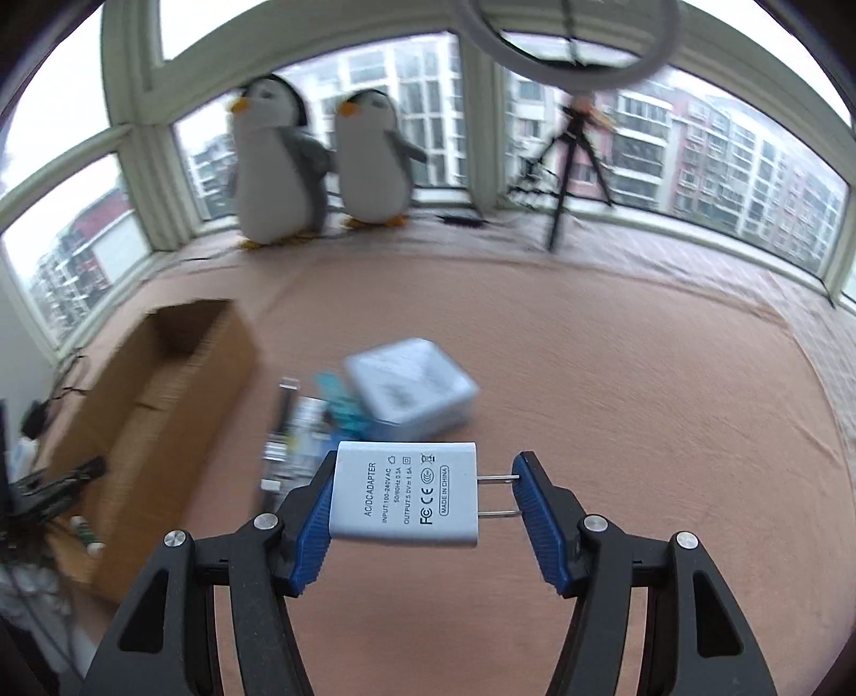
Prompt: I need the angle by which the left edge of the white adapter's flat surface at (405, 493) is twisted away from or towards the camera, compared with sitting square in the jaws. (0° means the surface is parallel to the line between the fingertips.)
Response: 3° away

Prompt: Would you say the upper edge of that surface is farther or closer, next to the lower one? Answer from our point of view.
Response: farther

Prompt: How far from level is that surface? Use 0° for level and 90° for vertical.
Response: 8°

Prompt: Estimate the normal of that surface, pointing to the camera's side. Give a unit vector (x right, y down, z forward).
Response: [-0.06, -0.61, -0.79]

